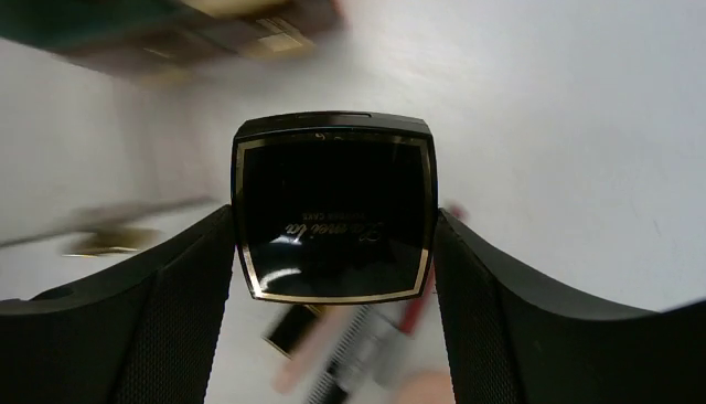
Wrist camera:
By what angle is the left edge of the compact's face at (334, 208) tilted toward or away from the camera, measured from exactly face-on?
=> 3 deg away from the camera
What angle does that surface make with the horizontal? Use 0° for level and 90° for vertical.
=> 19 deg
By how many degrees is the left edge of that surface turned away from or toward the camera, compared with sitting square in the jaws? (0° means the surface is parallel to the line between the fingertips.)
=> 0 deg
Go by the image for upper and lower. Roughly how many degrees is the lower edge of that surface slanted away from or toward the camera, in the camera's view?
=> 22 deg away from the camera
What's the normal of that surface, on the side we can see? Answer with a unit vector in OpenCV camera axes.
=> (-0.01, 0.37, -0.93)
